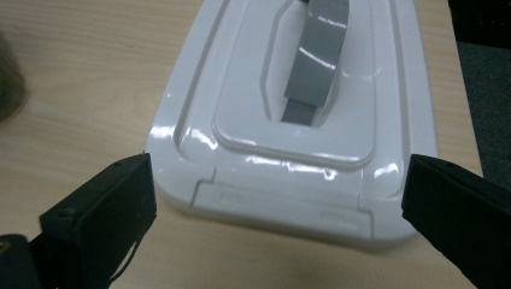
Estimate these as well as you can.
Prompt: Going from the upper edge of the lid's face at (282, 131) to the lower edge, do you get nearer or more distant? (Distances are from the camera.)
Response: nearer

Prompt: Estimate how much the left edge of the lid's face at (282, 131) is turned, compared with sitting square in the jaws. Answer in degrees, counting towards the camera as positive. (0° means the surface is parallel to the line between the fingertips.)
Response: 2

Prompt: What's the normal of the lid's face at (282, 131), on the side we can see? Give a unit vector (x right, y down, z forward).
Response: [0.04, -0.47, -0.88]

